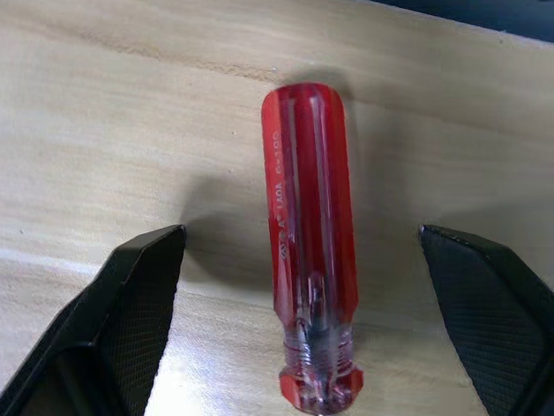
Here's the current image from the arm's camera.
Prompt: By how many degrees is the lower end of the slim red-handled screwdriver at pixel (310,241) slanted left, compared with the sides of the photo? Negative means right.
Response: -4

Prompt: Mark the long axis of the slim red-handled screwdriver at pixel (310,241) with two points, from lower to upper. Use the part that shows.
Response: (323,414) and (297,84)

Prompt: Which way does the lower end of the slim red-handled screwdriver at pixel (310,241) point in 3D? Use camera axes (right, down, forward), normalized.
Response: (0.08, 1.00, -0.01)

